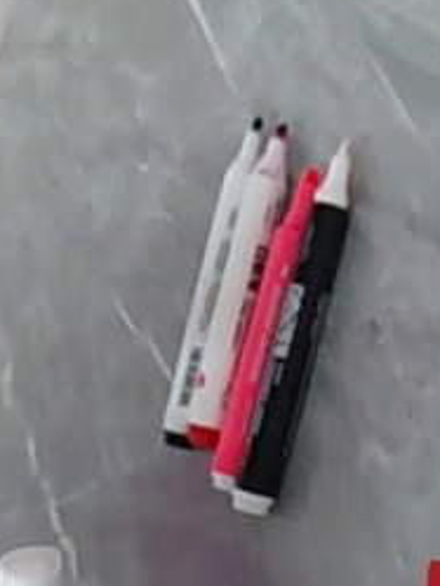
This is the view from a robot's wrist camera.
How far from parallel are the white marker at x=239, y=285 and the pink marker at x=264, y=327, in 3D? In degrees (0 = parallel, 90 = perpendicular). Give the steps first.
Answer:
Ends: lower x=195, y=446; upper x=283, y=125
Axis, upper to lower (right, down, forward): (-0.26, 0.96, -0.14)
Other ends: upper x=309, y=166; lower x=219, y=489
Other axis, lower to upper: (0.27, -0.96, 0.12)
Result: 1°.
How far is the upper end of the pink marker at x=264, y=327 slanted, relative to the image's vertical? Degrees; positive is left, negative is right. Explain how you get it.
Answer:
Ends: upper x=309, y=166; lower x=219, y=489
Result: -16
